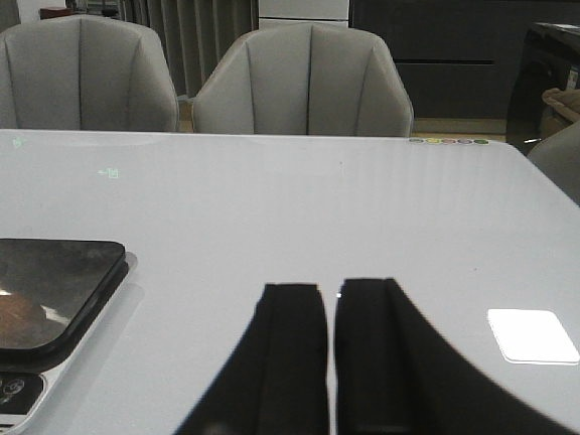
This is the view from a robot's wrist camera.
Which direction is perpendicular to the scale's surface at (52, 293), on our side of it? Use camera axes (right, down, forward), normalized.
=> [0.00, -0.89, -0.46]
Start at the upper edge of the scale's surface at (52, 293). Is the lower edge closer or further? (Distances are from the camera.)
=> closer
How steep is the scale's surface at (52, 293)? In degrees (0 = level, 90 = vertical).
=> 1 degree
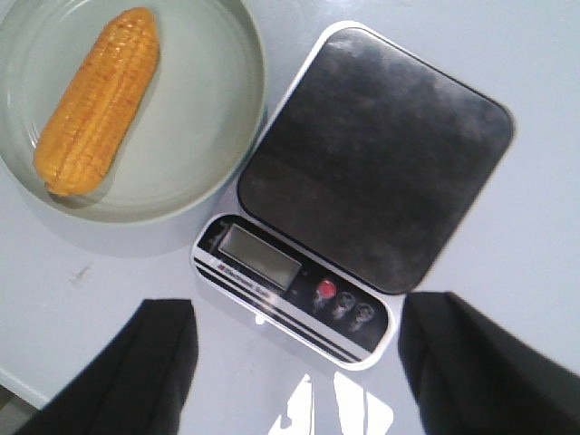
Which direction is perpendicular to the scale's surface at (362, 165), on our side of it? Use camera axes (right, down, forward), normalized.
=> [-0.03, -0.01, -1.00]
